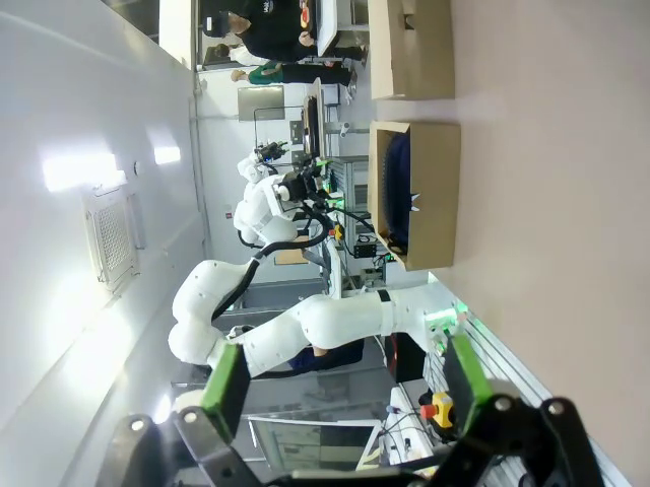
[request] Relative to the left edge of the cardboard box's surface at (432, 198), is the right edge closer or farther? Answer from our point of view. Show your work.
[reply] Normal (right, down, forward): [0.14, 0.34, -0.93]
Result: Farther
